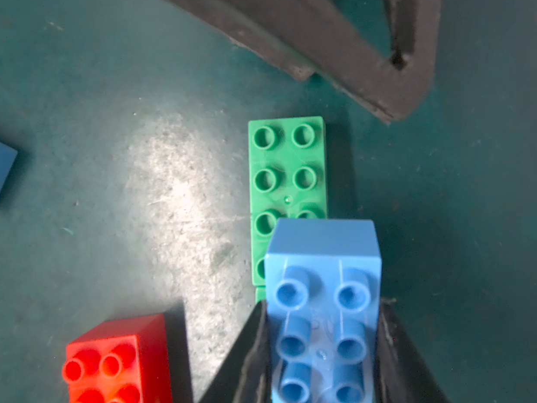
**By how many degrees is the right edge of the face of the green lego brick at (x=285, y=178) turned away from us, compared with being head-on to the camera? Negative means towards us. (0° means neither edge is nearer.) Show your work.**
Normal (right, down, forward): (-0.15, 0.04, -0.99)
Result: -5

